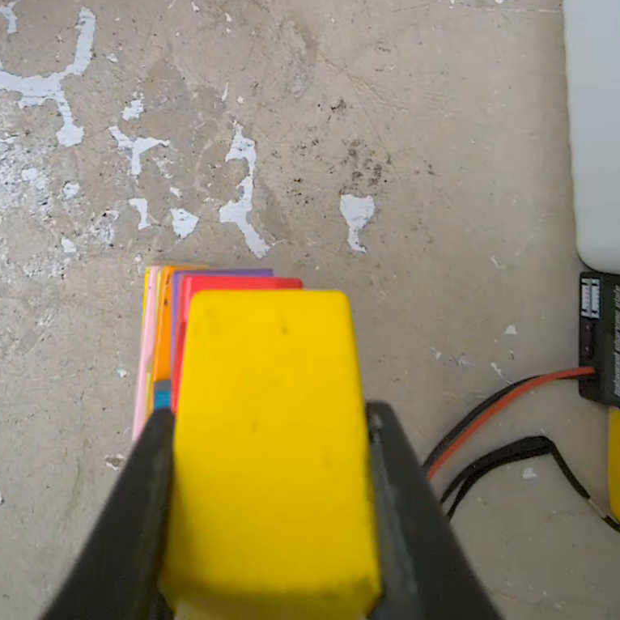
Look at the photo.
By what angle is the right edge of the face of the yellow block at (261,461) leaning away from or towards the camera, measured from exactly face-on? away by 3°
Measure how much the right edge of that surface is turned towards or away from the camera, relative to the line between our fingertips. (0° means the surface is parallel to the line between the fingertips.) away by 2°
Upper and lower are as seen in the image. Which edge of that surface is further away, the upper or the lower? upper
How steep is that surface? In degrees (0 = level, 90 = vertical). 36°
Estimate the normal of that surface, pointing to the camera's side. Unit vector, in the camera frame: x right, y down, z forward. x=0.12, y=-0.48, z=-0.87
